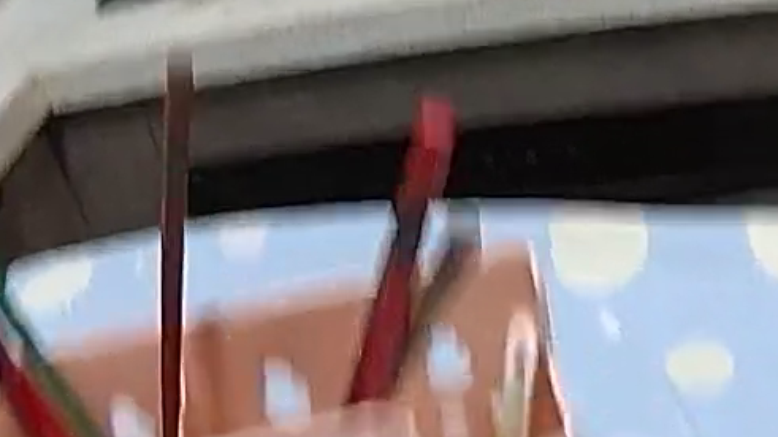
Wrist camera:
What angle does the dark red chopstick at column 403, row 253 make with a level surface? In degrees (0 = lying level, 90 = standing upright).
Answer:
68 deg
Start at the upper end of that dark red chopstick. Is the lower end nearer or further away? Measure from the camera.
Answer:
further away
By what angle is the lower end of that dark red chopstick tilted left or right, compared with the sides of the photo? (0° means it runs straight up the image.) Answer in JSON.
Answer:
{"direction": "left", "degrees": 14}
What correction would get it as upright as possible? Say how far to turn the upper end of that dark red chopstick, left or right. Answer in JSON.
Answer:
{"turn": "left", "degrees": 21}
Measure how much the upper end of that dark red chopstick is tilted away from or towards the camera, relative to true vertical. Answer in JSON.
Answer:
{"direction": "towards", "degrees": 7}
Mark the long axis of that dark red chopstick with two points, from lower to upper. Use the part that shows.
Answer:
column 366, row 407 and column 441, row 98
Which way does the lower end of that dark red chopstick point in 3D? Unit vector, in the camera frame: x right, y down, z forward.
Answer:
(-0.17, 0.76, 0.62)
